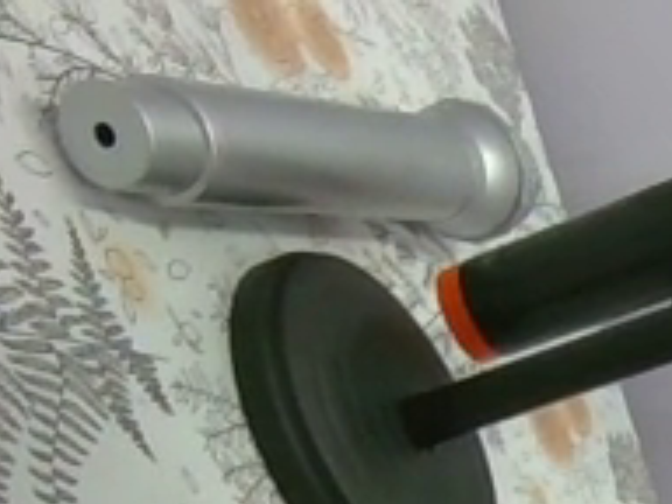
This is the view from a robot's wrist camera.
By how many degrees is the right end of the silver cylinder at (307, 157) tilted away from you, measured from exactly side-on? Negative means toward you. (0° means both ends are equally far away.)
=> 60
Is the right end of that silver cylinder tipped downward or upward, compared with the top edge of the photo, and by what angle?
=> Downward by 6°
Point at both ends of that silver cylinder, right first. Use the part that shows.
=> (527, 180) and (56, 130)
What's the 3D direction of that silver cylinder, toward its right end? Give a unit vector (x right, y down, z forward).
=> (0.51, -0.05, 0.86)
